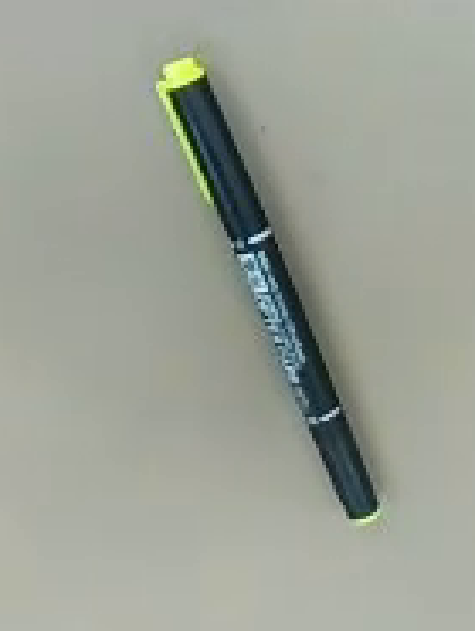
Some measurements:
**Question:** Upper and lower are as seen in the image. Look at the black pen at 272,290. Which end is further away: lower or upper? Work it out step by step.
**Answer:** Ends: upper 173,60; lower 369,521
Axis, lower to upper (right, down, forward): (-0.38, -0.88, -0.29)
Result: the lower end

